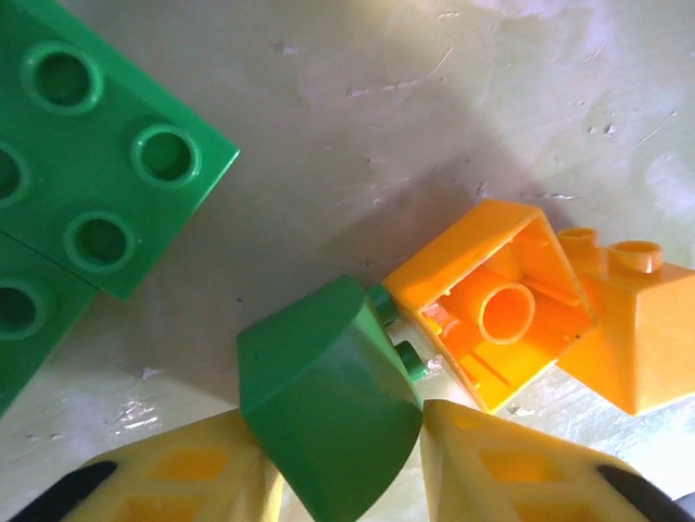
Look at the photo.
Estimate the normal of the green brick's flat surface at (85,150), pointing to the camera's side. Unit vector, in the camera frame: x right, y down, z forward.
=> [0.24, 0.24, -0.94]
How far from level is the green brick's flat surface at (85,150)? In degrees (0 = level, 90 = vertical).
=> 1°
